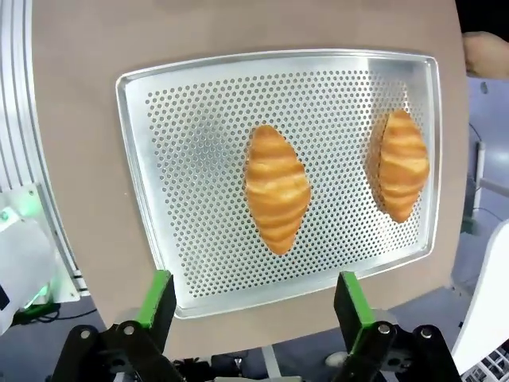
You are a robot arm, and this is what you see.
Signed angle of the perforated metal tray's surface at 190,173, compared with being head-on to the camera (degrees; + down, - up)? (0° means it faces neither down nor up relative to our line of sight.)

12

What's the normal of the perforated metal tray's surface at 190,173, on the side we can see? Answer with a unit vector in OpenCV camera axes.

(0.17, 0.27, -0.95)

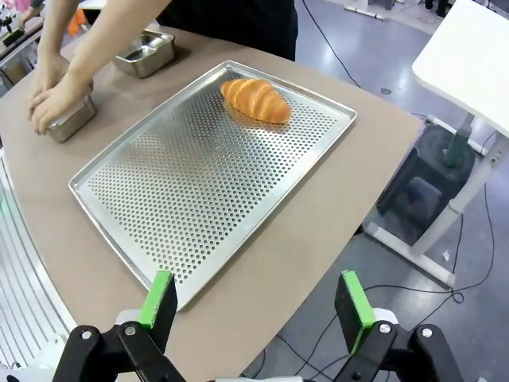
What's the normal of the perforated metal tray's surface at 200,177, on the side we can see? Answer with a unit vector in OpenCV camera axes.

(-0.09, -0.56, -0.82)

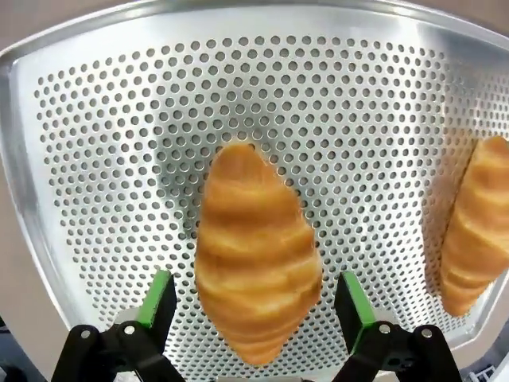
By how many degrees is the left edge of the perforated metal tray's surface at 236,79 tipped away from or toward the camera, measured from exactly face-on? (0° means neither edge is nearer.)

0 degrees

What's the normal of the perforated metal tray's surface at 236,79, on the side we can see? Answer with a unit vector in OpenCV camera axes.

(0.07, 0.34, -0.94)

